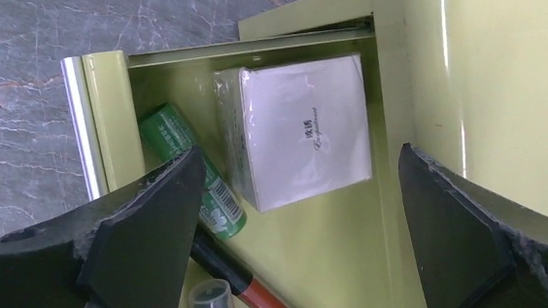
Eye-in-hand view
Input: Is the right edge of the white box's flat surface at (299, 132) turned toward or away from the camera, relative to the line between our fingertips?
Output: Away from the camera
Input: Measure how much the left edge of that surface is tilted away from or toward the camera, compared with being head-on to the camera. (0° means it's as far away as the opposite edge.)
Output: 21° toward the camera
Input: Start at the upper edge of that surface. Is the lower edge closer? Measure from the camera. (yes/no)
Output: No
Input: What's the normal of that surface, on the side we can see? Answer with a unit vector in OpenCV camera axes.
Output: x=0.29, y=0.20, z=-0.94
